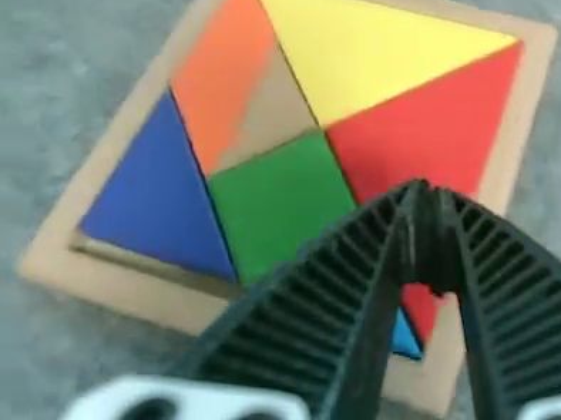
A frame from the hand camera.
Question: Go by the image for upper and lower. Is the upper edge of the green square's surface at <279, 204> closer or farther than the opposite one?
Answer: Farther

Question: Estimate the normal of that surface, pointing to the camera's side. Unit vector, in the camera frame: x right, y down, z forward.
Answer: [-0.23, -0.36, -0.90]

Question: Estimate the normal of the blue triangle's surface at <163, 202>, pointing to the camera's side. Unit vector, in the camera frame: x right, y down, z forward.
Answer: [-0.32, -0.33, -0.89]

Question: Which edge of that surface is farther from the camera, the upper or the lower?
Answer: Upper

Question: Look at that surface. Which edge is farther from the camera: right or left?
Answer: Left

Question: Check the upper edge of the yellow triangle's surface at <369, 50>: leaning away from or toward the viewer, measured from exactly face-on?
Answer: Away

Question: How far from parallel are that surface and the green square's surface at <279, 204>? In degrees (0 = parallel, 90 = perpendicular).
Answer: 2°

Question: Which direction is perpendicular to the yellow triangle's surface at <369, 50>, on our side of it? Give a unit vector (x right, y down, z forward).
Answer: [-0.23, -0.39, -0.89]

